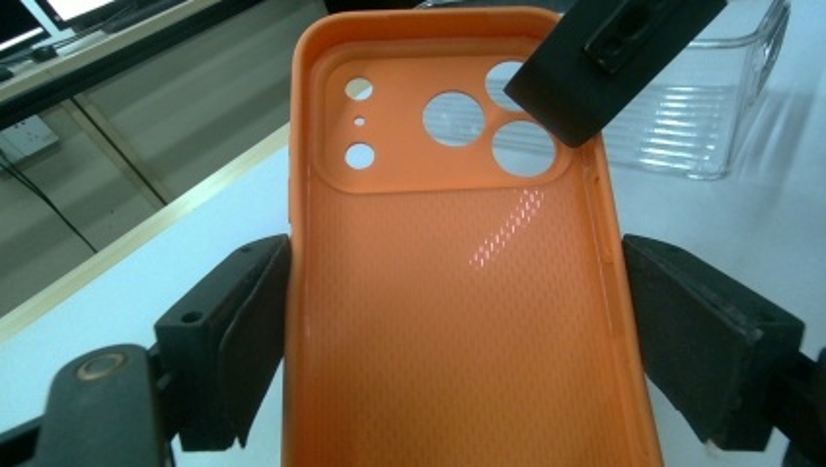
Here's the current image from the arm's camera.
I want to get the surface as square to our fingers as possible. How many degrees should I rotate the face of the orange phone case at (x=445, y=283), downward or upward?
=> turn it 33° downward
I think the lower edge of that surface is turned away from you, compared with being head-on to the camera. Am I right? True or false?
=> false
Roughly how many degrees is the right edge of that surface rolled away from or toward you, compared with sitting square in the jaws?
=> 0°
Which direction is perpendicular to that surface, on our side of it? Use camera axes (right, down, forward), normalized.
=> [0.00, -0.26, -0.97]
